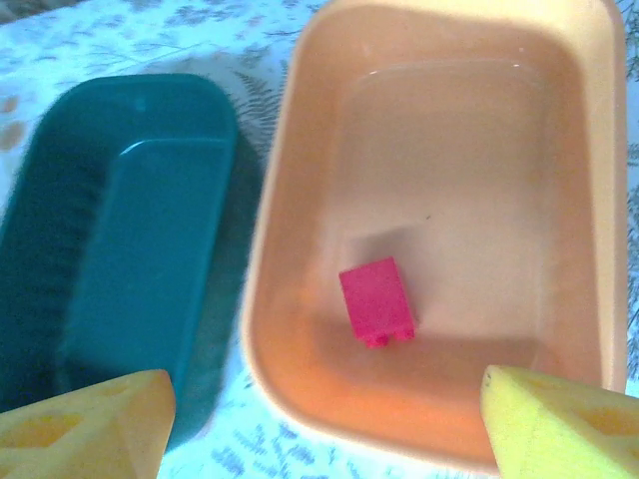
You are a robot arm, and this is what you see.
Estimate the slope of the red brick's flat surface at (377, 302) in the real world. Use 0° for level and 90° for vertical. 3 degrees
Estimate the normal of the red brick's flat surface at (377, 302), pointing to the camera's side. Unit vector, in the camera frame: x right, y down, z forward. (-0.24, -0.26, -0.94)
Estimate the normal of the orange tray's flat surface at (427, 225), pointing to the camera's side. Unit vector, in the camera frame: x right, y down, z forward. (-0.28, -0.22, -0.93)
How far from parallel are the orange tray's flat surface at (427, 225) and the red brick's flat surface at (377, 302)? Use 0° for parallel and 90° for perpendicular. 3 degrees
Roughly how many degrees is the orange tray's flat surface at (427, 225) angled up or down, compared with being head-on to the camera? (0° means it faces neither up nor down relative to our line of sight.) up by 15 degrees
